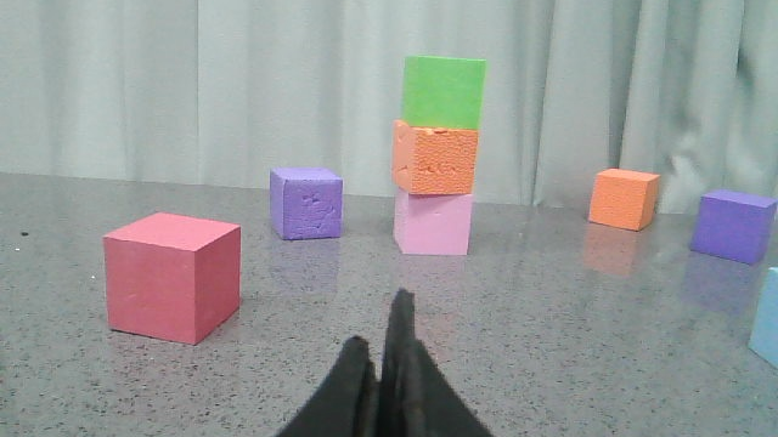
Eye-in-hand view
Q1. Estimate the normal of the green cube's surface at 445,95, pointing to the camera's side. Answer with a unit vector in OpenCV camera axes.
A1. x=0.10, y=0.29, z=-0.95

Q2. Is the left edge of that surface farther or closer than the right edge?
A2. closer

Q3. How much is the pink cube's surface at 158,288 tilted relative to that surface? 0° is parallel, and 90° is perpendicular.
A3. 20 deg

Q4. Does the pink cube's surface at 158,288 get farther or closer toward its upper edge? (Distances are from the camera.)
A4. closer

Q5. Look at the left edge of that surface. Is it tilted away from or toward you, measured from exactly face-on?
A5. away from me

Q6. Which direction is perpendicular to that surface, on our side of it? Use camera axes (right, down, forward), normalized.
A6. x=-0.23, y=0.23, z=-0.94

